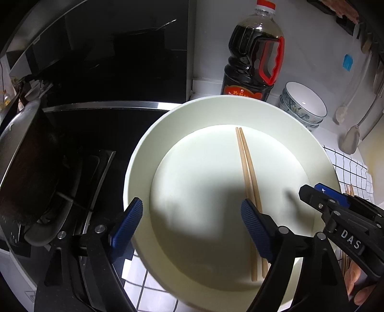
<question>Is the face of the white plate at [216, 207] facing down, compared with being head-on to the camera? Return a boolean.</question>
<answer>false</answer>
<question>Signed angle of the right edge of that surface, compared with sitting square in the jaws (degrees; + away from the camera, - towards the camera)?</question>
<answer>2</answer>
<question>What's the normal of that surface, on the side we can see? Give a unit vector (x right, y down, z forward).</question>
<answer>(0.05, -0.55, -0.83)</answer>
